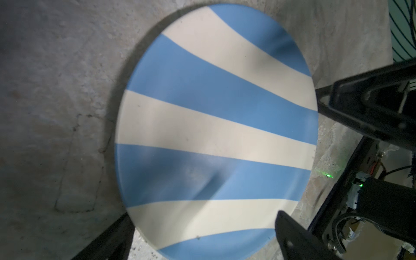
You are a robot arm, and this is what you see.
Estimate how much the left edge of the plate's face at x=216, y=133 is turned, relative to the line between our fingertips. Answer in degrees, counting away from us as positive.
-25
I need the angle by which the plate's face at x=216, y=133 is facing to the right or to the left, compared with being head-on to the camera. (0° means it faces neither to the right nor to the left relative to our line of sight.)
right by 30 degrees
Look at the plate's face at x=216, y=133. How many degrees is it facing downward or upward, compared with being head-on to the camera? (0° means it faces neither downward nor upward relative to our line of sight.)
down by 7 degrees
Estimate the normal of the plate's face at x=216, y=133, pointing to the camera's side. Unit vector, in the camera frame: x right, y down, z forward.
(0.45, 0.08, -0.89)
